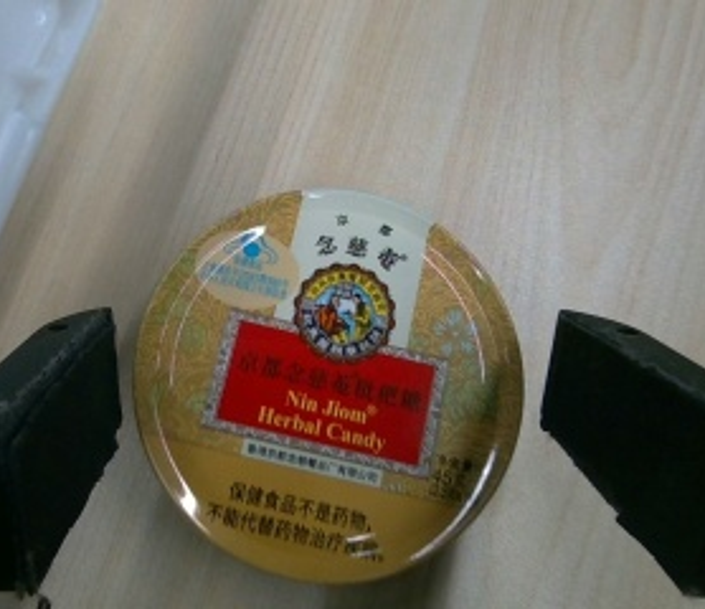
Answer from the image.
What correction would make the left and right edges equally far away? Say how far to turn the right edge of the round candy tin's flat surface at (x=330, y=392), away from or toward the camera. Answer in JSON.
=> {"turn": "toward", "degrees": 7}
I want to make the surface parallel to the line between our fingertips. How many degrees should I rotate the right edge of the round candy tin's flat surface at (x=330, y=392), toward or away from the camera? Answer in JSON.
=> {"turn": "toward", "degrees": 2}
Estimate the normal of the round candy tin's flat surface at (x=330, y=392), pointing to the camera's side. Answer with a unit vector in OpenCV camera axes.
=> x=0.16, y=-0.19, z=-0.97
